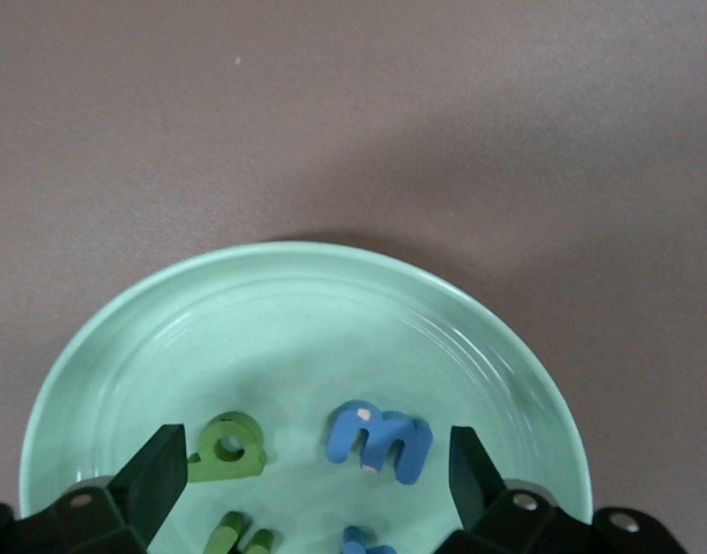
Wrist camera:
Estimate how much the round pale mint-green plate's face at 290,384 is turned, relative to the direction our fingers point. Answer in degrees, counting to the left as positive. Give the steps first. Normal (right, down, forward): (-0.03, 0.18, -0.98)
Fingers: (-0.02, -0.08, 1.00)
Result: 3
